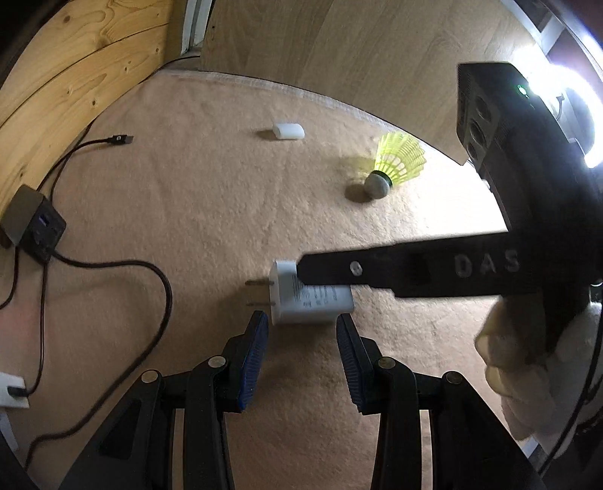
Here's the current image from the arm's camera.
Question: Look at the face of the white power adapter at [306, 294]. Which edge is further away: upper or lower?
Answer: Upper

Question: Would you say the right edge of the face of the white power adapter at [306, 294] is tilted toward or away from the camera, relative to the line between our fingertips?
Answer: Away

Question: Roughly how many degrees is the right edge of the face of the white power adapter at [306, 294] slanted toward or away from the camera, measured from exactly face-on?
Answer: 14 degrees away

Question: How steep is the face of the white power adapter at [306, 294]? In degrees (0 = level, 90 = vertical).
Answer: 4 degrees

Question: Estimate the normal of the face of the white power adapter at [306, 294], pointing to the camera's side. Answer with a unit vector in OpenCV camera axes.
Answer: x=0.22, y=-0.45, z=-0.86

